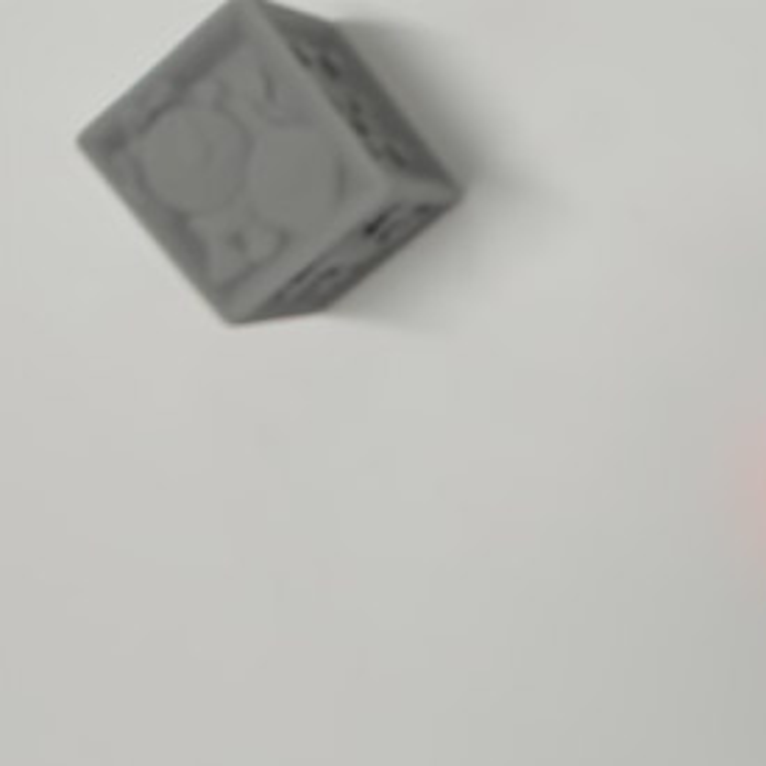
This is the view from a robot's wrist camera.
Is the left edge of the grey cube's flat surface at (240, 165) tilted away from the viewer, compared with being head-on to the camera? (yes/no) yes
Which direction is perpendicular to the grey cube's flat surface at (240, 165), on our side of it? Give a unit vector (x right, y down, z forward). (-0.36, 0.09, -0.93)
